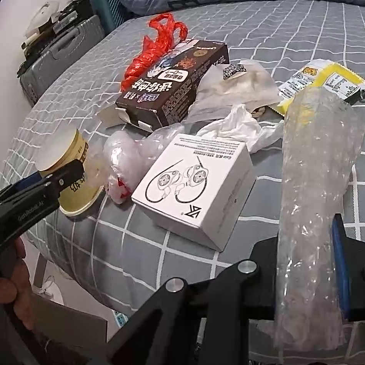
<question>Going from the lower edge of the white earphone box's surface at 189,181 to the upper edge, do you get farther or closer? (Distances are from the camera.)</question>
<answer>farther</answer>
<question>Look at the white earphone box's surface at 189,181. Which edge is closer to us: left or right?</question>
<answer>the right edge</answer>
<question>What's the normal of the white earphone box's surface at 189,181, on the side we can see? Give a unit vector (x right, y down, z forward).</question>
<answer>[-0.44, -0.60, -0.67]</answer>
